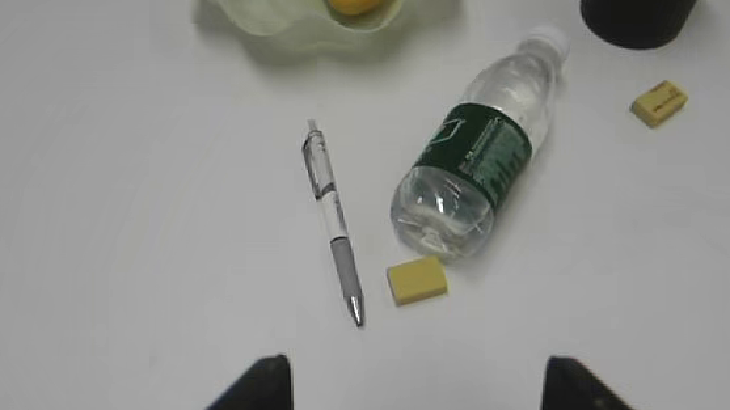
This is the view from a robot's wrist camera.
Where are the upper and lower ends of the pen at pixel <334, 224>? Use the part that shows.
<306, 121> and <362, 326>
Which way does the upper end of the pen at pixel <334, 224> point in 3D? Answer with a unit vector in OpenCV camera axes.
(-0.25, -0.82, 0.52)
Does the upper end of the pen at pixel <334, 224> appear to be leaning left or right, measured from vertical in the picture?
Left
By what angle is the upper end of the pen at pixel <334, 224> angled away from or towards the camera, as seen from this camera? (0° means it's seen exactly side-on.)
Away from the camera by 31°
